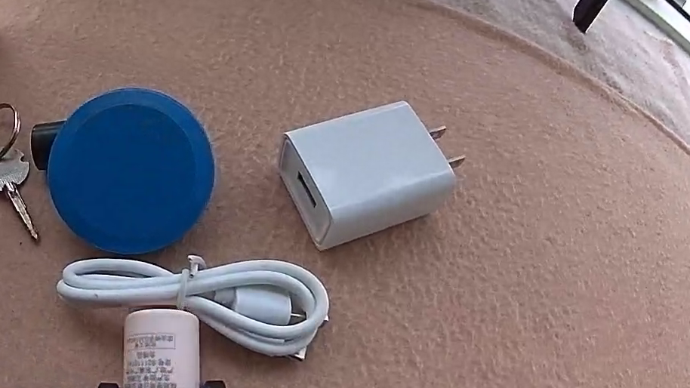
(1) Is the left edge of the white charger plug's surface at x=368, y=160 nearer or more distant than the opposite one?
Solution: Nearer.
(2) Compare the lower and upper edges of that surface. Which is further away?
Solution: Upper.
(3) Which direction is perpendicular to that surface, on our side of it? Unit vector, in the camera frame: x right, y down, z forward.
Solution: [0.25, -0.50, -0.83]
